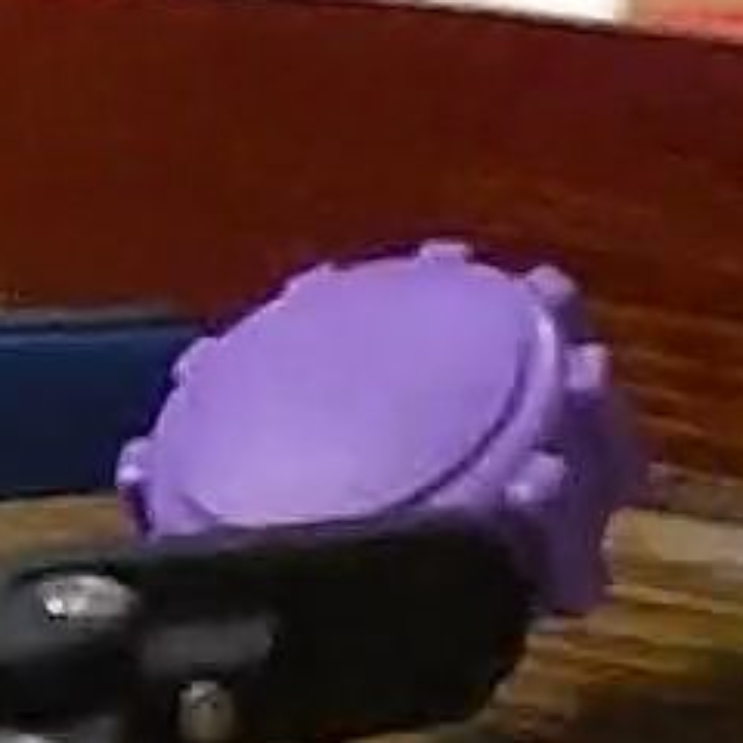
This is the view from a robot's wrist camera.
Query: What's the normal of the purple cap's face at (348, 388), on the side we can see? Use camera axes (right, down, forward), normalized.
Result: (-0.25, -0.74, -0.62)
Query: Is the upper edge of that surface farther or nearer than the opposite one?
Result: farther
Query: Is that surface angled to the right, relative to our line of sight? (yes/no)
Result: no
